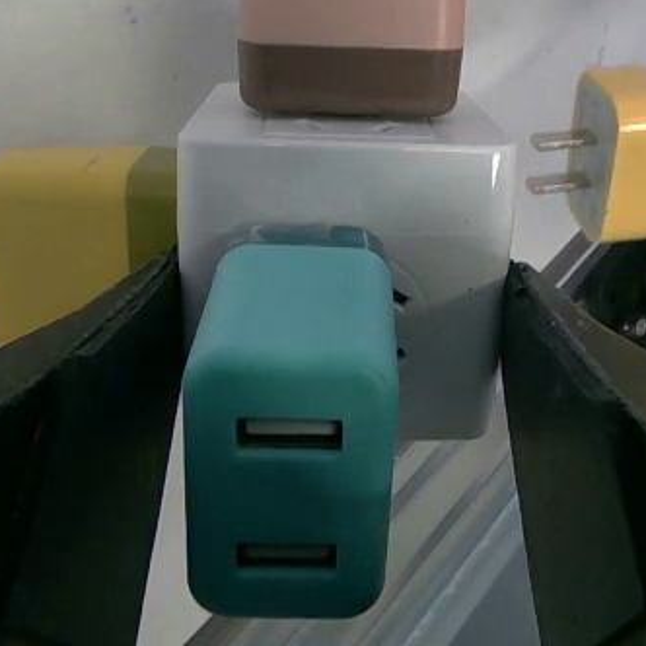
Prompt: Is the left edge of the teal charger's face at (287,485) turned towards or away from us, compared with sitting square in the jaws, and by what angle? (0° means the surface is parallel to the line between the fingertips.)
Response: 3 degrees towards

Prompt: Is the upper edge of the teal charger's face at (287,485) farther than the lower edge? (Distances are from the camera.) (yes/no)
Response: No

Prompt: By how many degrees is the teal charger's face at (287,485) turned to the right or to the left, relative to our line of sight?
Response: 4 degrees left

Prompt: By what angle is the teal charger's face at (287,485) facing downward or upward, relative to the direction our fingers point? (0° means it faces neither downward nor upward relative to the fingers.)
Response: 34 degrees up

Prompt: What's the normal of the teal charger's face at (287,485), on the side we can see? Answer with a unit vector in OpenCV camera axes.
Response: [-0.02, 0.44, -0.90]

